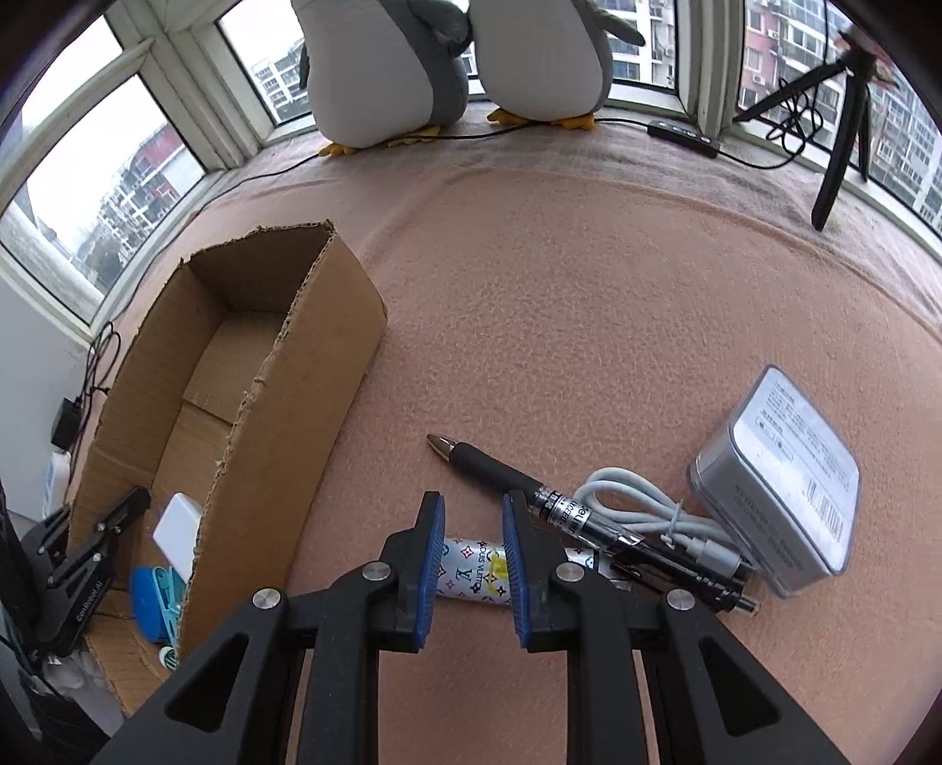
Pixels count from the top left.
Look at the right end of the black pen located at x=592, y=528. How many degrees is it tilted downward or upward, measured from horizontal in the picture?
down by 29 degrees
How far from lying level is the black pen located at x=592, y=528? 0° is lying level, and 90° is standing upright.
7 degrees
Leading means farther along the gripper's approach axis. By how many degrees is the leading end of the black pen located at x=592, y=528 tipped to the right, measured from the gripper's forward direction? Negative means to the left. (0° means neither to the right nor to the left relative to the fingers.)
-54
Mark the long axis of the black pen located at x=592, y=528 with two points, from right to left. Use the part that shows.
x=756, y=611 and x=428, y=433
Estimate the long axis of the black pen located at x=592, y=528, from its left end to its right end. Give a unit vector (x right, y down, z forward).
(0.78, 0.36, -0.52)
